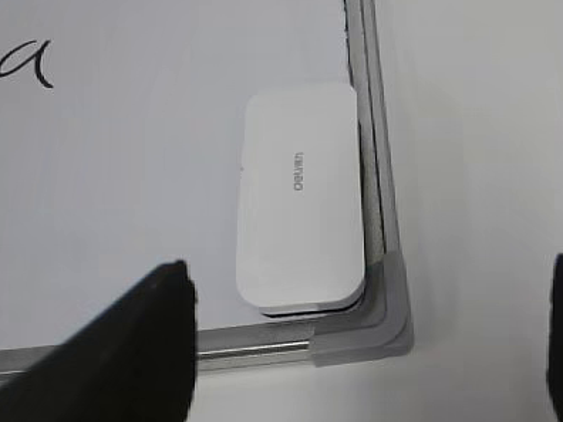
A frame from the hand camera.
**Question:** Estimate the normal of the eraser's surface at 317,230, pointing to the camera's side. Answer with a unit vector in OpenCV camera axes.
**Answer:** [-0.21, -0.55, -0.81]

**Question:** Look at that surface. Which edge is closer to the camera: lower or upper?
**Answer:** the lower edge

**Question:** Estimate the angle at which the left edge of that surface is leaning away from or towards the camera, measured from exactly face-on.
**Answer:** 12° away from the camera

